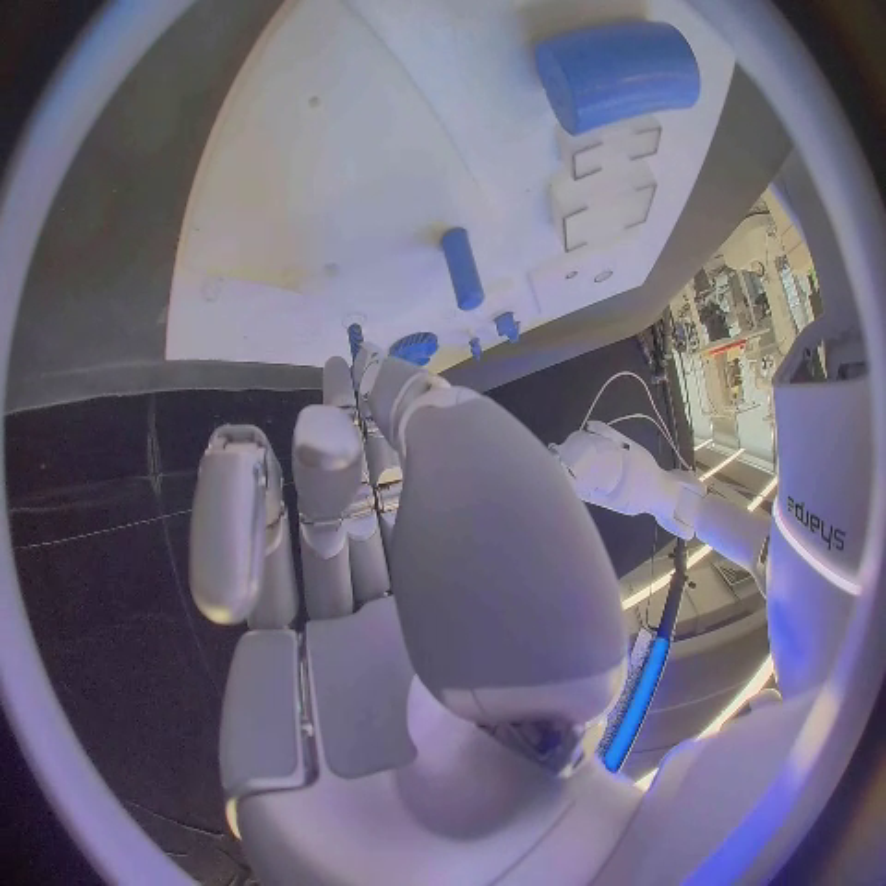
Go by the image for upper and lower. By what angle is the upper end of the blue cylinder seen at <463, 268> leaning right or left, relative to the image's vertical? 18° left.
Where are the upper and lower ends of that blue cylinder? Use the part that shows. <450, 229> and <475, 308>
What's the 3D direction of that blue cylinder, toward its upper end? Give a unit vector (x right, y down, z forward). [-0.27, -0.96, 0.05]
